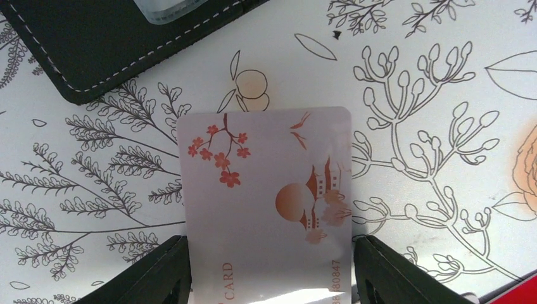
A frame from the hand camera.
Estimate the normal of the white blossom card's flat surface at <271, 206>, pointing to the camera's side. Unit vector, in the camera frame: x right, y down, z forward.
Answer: x=0.00, y=0.18, z=-0.98
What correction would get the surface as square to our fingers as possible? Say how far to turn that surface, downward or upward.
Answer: Turn it 14 degrees downward.
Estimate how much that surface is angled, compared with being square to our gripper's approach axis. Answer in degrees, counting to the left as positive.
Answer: -1
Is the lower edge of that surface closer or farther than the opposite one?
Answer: Farther.
